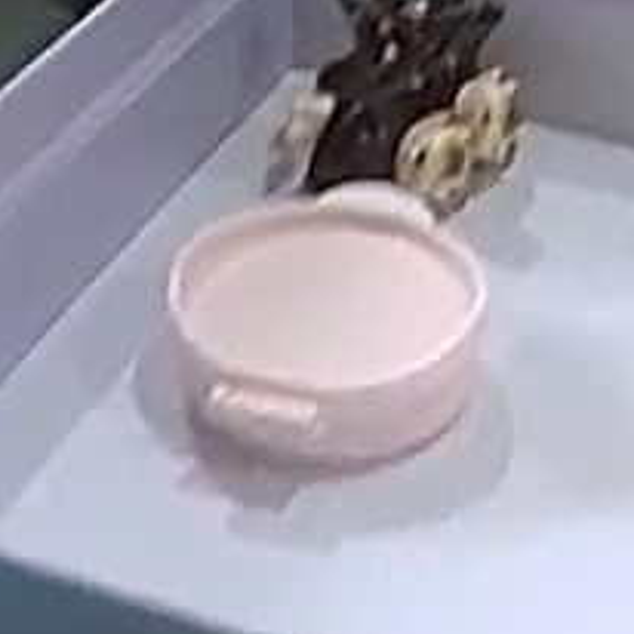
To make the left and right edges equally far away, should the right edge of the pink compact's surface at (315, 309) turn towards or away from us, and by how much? 0 deg.
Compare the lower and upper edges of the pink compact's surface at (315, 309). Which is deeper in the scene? The upper edge.
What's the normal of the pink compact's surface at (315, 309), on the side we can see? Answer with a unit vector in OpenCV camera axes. x=0.00, y=-0.77, z=-0.63
